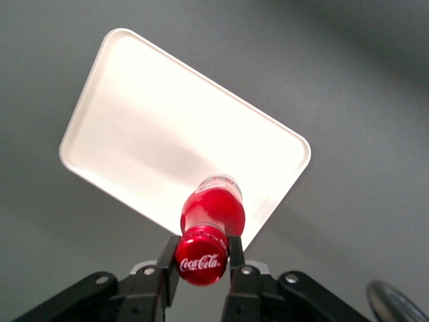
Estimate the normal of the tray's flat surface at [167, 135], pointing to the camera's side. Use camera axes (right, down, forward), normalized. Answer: x=-0.11, y=0.26, z=-0.96
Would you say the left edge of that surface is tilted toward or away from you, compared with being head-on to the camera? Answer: away from me
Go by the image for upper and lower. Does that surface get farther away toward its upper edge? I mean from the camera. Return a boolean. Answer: false
